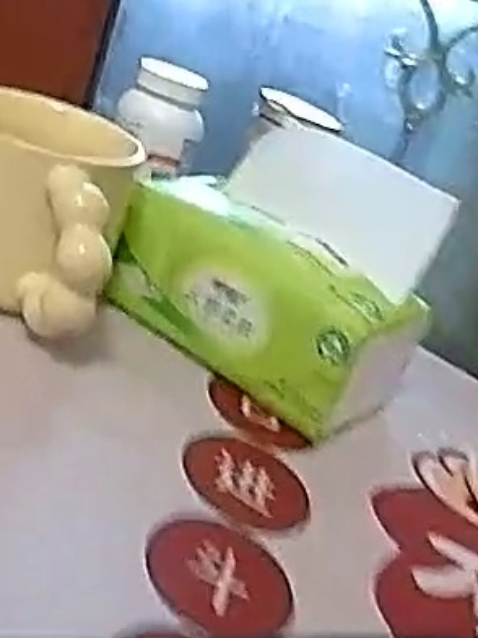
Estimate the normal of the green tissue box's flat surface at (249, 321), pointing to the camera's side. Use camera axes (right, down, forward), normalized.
[-0.46, 0.15, -0.87]

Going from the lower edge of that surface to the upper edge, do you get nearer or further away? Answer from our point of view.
Nearer.

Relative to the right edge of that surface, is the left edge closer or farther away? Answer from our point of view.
Farther away.

